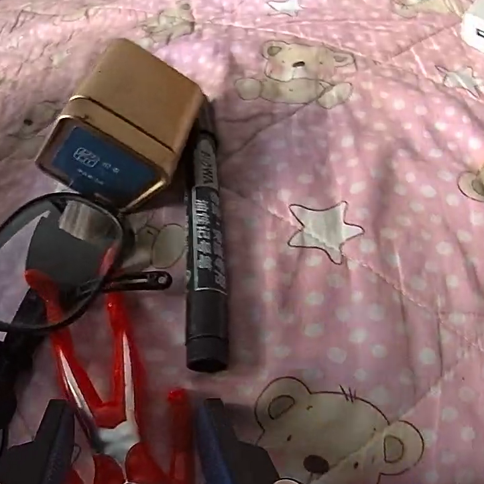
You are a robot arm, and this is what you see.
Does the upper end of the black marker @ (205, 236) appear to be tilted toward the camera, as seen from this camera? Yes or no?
no
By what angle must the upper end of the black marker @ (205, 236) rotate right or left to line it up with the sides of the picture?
turn it 2° right
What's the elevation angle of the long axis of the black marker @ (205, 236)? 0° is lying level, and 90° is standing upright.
1°
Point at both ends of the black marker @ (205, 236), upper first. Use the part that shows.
(198, 101) and (206, 372)
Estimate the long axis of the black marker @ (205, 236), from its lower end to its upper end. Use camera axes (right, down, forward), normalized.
(-0.06, -0.83, 0.55)
